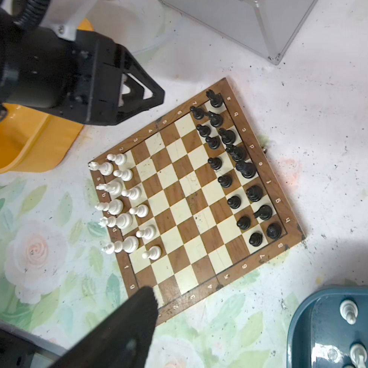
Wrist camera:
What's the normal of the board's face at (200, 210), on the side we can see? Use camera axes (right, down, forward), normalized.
x=-0.49, y=-0.11, z=-0.86
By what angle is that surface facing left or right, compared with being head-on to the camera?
Left by 26°
